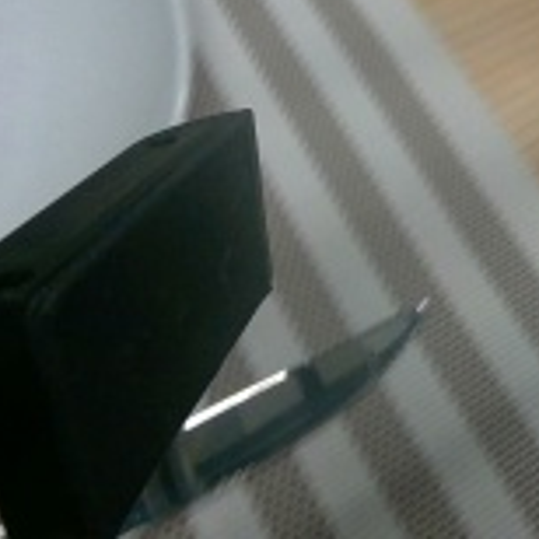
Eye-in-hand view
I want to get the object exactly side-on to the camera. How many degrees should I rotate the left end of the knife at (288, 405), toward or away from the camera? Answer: turn it away from the camera by 1°
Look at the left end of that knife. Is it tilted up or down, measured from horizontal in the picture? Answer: down
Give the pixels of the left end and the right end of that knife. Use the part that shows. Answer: (116, 516) and (431, 313)
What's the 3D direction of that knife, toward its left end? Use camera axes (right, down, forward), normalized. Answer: x=-0.87, y=0.48, z=-0.07
